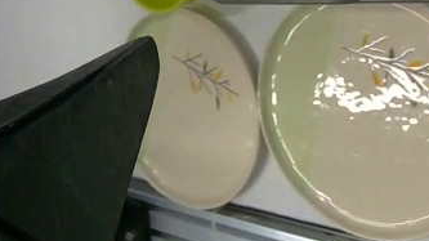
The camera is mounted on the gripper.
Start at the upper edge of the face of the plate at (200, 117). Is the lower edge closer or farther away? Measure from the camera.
Farther away.

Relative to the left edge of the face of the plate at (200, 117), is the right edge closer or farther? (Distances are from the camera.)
Closer.

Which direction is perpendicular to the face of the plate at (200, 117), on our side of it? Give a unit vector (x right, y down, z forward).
x=-0.68, y=0.24, z=-0.69

